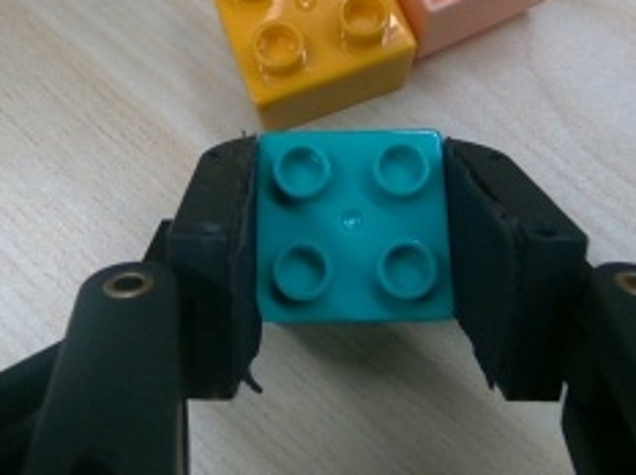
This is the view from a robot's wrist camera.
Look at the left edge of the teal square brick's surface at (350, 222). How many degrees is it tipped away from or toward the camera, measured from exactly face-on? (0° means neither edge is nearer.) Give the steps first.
Normal (right, down, forward): [0.06, -0.13, -0.99]
Result: Toward by 6°.

